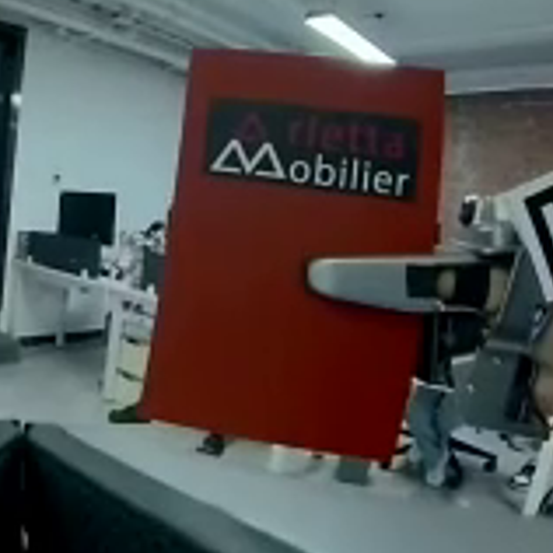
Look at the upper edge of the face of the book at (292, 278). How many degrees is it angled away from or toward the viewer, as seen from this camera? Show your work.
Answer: Normal (right, down, forward): [0.11, 0.11, -0.99]
Result: 7 degrees toward
